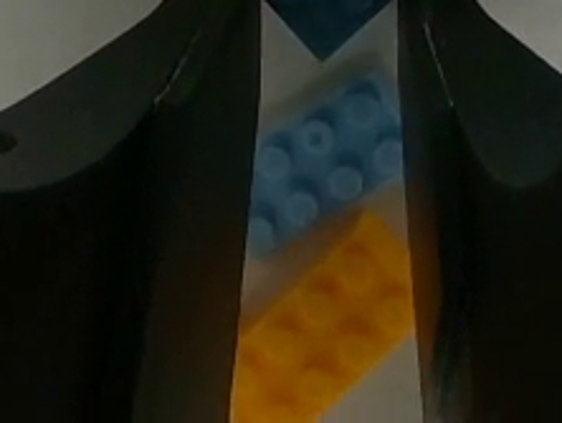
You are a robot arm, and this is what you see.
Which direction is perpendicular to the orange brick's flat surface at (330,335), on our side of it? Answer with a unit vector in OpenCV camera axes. x=-0.24, y=0.27, z=-0.93
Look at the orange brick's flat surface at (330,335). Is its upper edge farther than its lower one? Nope.
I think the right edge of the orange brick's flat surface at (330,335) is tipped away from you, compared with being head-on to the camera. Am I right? Nope.
